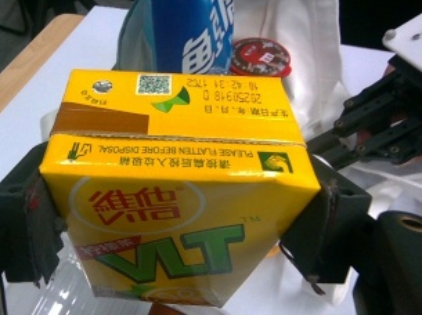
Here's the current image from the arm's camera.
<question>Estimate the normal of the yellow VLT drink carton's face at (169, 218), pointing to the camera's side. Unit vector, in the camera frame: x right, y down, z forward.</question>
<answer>x=0.11, y=0.74, z=-0.66</answer>
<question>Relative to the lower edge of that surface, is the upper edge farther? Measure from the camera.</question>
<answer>no</answer>
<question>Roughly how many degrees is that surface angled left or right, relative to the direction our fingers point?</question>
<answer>4 degrees left</answer>
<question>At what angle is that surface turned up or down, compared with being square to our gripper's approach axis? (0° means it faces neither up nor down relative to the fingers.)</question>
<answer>29 degrees down</answer>
